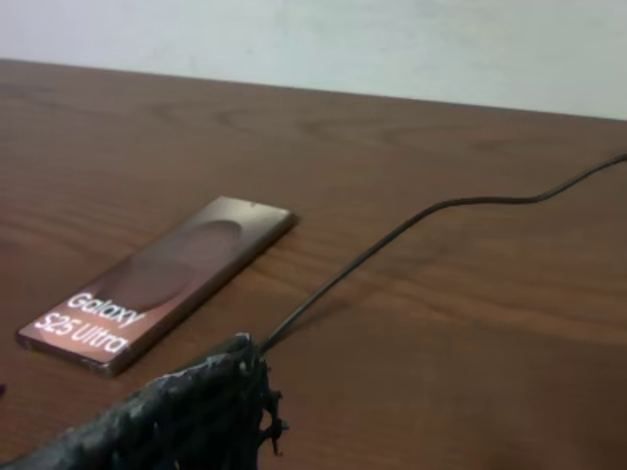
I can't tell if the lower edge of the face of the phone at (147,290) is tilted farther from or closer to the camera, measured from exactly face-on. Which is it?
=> Closer.
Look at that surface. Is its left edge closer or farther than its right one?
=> Farther.
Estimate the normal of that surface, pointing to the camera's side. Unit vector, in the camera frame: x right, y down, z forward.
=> (-0.18, -0.80, -0.56)
